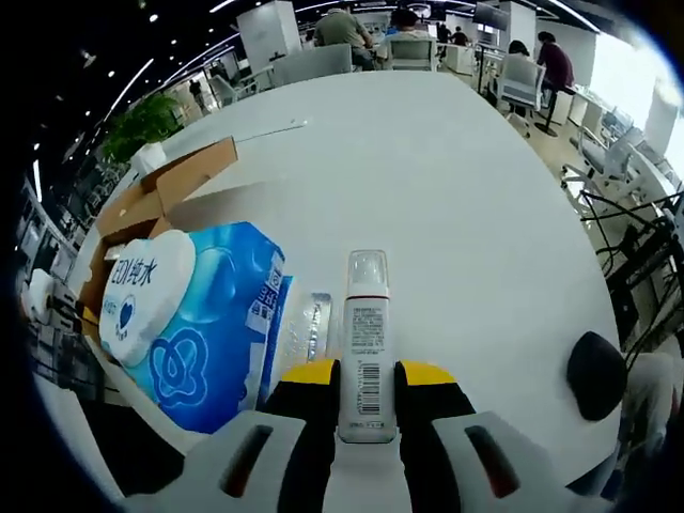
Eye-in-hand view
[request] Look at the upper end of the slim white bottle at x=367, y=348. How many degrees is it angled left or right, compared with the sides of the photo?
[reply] 1 degree right
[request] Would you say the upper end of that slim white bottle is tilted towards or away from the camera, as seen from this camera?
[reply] away from the camera
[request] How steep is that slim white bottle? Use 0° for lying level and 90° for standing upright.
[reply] 2 degrees
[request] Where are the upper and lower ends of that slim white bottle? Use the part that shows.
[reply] x=369, y=250 and x=364, y=444
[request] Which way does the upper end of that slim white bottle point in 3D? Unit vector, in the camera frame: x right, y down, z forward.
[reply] x=0.08, y=-0.82, z=0.57
